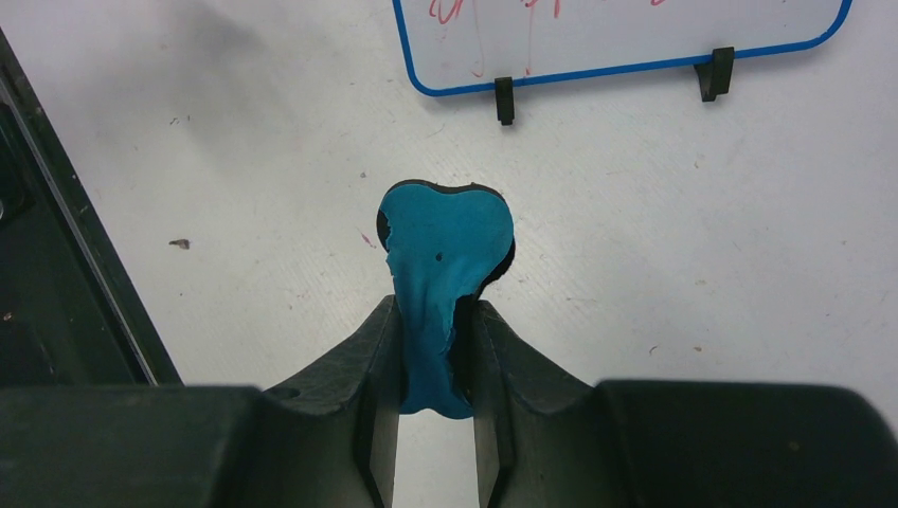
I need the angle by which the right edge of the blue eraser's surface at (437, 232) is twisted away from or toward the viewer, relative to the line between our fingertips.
toward the viewer by 2°
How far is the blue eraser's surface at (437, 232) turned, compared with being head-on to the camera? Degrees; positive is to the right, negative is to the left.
-3
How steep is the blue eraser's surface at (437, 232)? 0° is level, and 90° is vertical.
20°
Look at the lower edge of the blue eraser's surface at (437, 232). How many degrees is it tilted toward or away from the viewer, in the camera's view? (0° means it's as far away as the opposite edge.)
away from the viewer by 5°
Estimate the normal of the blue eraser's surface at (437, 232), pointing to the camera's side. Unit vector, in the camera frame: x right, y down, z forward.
x=-0.02, y=0.14, z=-0.99
